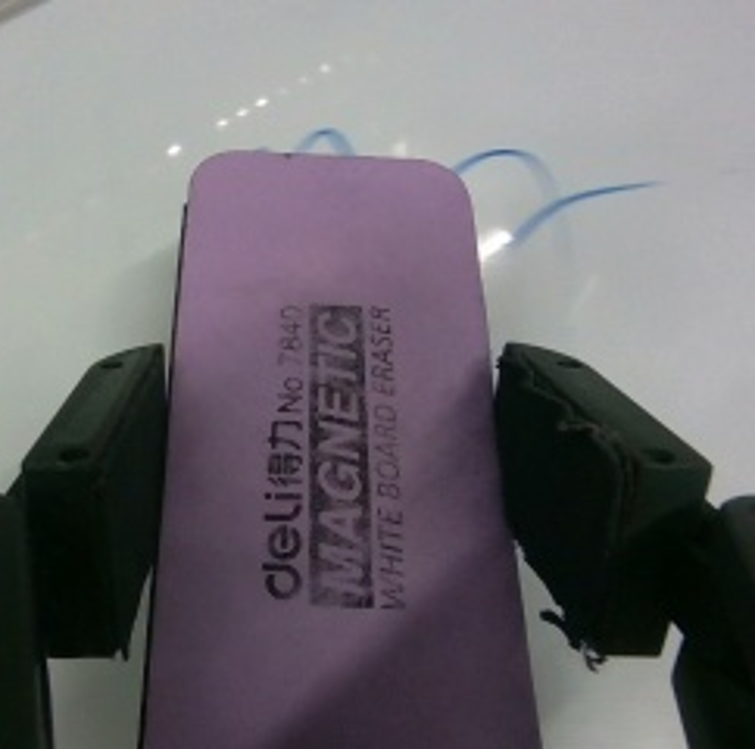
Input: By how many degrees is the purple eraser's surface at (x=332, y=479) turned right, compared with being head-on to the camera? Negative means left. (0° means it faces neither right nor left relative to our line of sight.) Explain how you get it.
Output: Normal (right, down, forward): [0.18, -0.41, -0.89]
Result: 7
